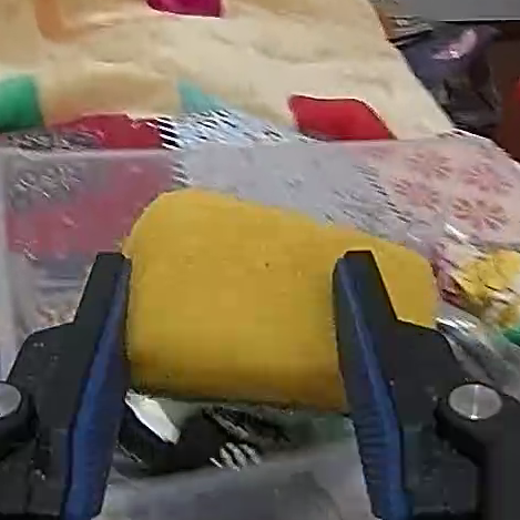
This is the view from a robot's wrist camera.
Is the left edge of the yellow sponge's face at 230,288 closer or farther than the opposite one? Closer
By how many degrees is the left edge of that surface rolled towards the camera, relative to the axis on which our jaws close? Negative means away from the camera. 11
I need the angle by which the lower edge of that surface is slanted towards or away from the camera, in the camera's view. 26° towards
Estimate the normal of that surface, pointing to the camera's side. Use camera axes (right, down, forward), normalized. (0.23, -0.46, -0.86)
